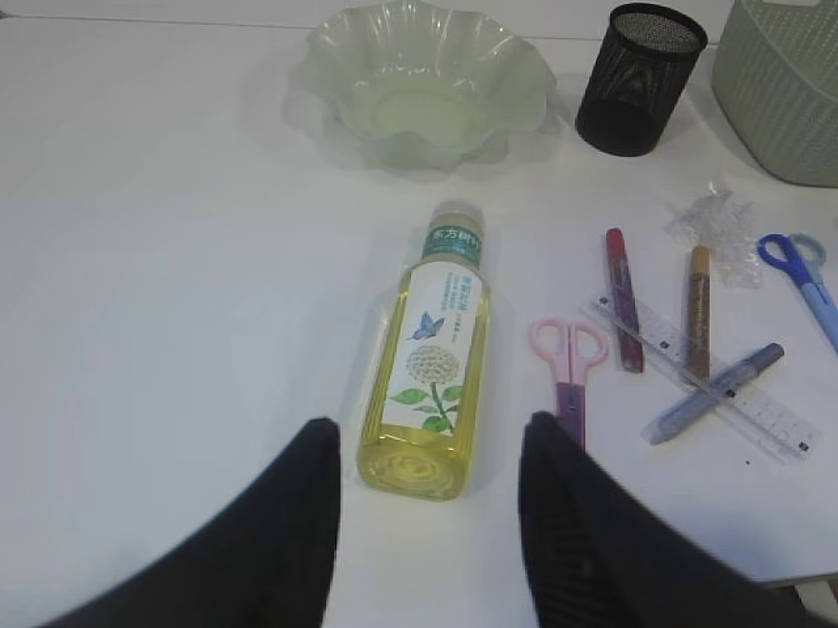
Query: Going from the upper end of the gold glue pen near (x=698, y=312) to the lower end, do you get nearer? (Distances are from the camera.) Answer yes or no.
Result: Yes
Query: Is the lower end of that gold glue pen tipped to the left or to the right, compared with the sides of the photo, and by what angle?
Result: Left by 1 degree
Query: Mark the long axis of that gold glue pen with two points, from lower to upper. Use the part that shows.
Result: (x=698, y=378) and (x=699, y=246)
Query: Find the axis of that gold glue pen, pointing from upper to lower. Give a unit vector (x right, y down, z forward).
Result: (-0.28, 0.75, -0.61)
